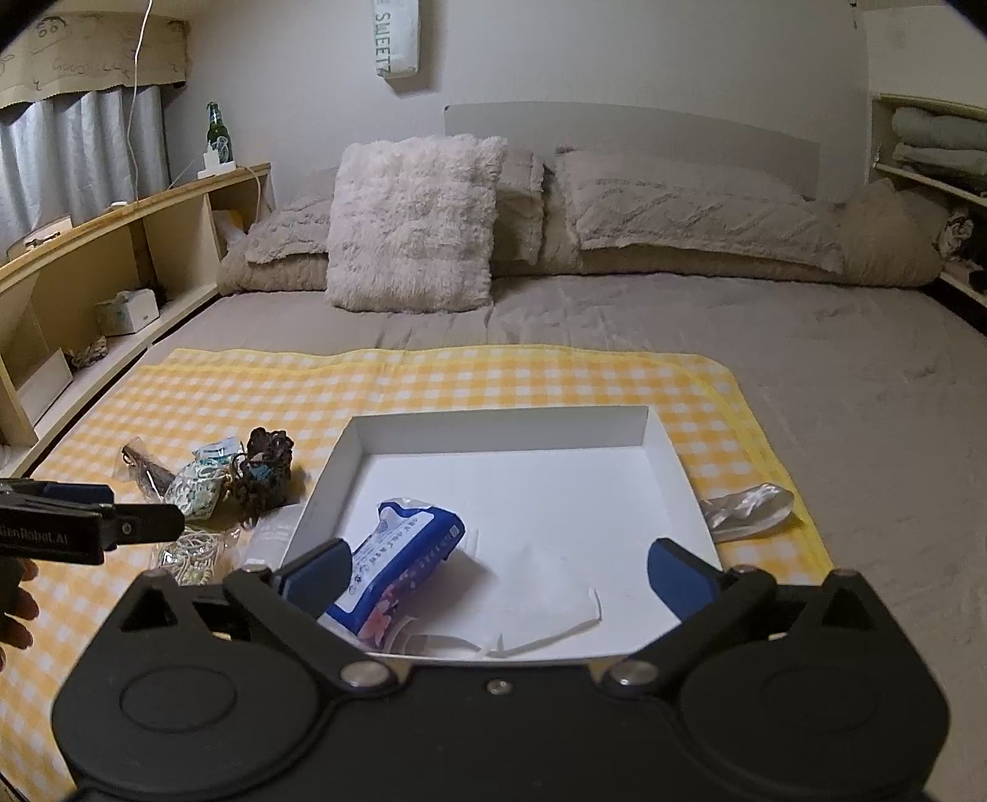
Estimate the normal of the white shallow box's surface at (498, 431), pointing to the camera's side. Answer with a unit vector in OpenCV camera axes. (-0.04, 0.35, -0.94)
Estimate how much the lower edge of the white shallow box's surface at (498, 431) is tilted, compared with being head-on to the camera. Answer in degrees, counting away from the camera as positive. 24
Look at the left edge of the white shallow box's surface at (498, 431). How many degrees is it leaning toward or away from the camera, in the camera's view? 2° away.
